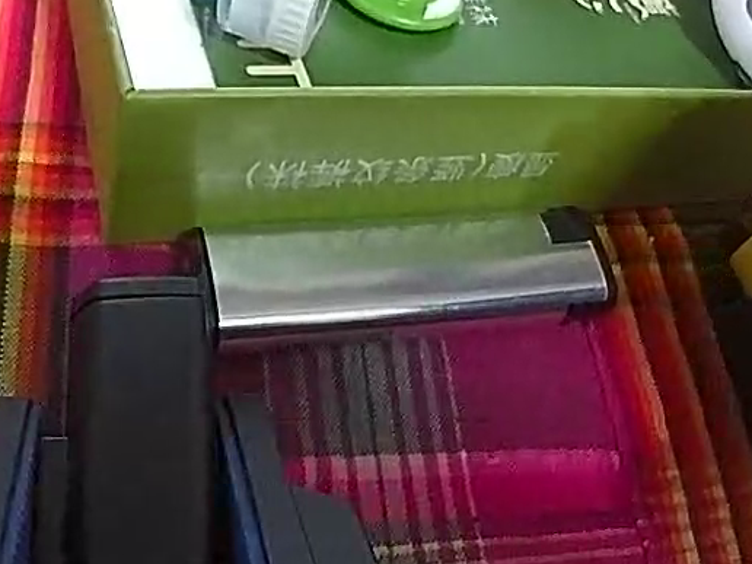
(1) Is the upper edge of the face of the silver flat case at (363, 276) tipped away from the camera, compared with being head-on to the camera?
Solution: Yes.
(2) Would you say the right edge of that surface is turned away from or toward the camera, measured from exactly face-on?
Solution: Away.
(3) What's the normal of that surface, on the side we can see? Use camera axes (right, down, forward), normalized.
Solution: x=0.33, y=-0.49, z=-0.81
